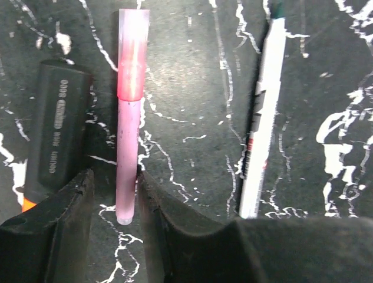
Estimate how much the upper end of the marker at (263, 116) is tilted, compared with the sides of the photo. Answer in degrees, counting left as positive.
-9

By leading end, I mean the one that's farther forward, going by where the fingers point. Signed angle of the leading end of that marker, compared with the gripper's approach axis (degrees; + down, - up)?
-65

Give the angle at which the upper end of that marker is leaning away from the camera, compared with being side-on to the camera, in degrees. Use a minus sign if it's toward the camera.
-21

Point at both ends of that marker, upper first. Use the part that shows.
(281, 0) and (247, 218)

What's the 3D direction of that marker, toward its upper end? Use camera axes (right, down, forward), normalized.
(0.02, -0.91, -0.42)

